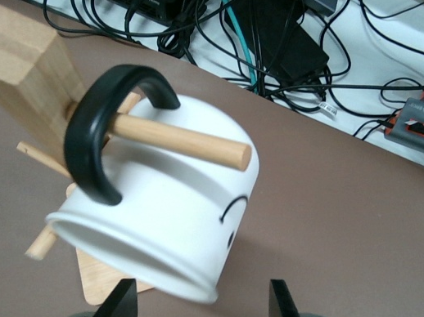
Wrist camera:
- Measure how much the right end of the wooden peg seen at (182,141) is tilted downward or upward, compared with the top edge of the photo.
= Downward by 15°.
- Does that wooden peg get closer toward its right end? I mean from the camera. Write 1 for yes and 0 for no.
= 1
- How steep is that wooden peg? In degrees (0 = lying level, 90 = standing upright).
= 26°.
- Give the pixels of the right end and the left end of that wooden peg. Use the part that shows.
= (250,159) and (110,122)
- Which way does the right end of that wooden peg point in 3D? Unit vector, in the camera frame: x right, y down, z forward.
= (0.84, 0.24, -0.49)
